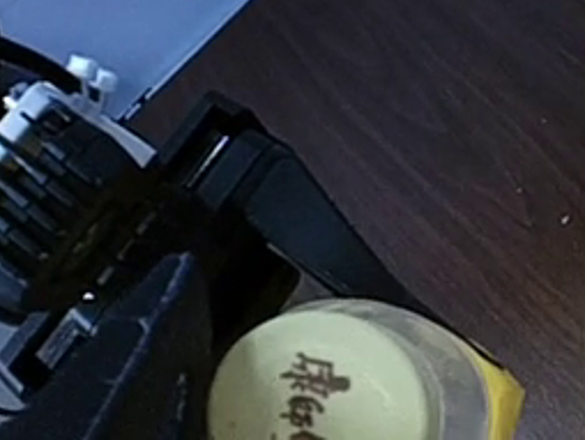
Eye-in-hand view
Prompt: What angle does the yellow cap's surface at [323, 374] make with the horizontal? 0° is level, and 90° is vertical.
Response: 21°

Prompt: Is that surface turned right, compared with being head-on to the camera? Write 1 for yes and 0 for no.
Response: 0

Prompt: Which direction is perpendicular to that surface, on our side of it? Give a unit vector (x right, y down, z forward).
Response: x=-0.22, y=-0.27, z=-0.94

